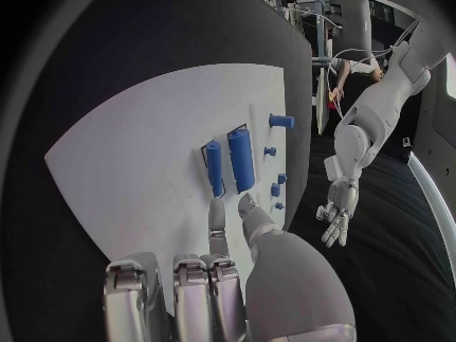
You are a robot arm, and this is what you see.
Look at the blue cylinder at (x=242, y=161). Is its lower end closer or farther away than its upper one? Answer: farther away
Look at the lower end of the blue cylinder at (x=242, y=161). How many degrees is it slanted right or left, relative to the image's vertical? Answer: 10 degrees right
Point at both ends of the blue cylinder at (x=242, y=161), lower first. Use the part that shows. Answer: (x=247, y=191) and (x=236, y=130)
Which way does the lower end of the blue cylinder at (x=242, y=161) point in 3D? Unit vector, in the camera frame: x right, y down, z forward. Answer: [0.25, 0.88, 0.42]
